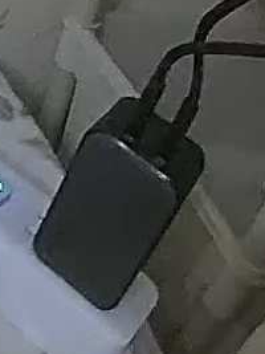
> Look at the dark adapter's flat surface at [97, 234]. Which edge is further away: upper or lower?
the lower edge
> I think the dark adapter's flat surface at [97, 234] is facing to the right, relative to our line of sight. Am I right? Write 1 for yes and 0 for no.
0
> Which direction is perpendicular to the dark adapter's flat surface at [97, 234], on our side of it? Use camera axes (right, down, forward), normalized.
[-0.34, 0.42, -0.84]
